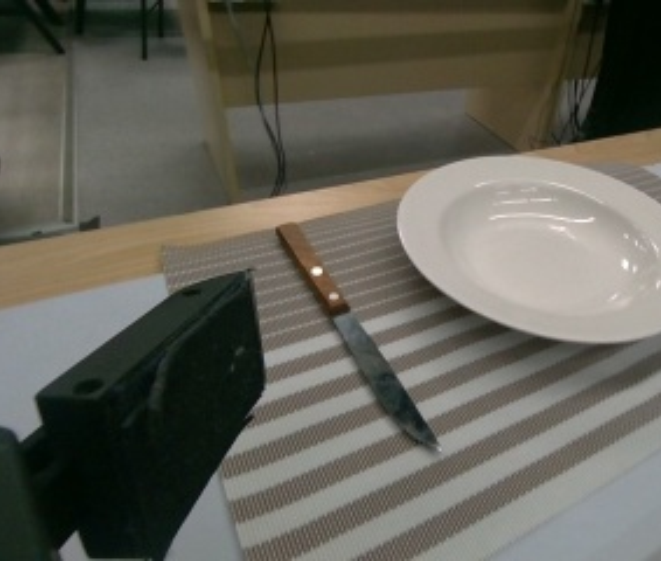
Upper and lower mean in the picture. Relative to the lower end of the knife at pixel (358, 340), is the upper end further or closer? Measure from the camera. further
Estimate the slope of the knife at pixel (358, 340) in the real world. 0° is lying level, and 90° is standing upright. 3°
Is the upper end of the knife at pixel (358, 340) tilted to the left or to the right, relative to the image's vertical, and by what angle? to the left by 33°
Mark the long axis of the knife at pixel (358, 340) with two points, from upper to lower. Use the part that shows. (284, 224) and (431, 456)
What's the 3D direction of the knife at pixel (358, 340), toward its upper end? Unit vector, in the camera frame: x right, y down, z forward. [-0.39, -0.61, 0.69]
